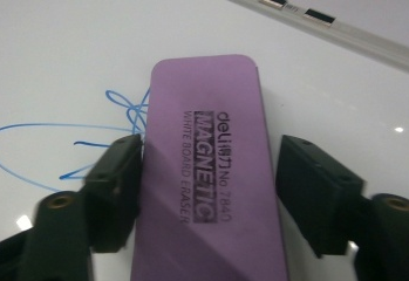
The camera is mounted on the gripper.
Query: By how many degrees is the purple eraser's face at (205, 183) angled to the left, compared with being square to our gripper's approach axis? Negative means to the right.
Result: 9
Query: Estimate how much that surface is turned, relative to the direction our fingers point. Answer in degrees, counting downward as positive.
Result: -42
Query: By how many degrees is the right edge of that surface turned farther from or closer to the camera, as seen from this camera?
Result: closer by 2°
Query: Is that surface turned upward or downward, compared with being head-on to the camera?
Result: up
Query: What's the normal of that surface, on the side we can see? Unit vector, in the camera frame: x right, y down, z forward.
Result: [-0.04, -0.40, -0.92]
